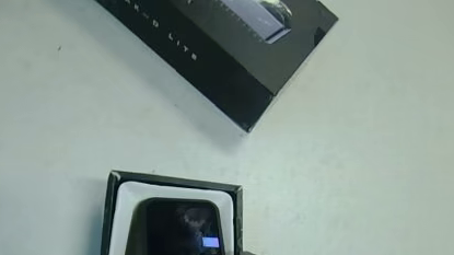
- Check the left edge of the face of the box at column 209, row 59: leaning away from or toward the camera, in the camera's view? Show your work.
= Normal (right, down, forward): [-0.53, 0.55, -0.65]
Result: away
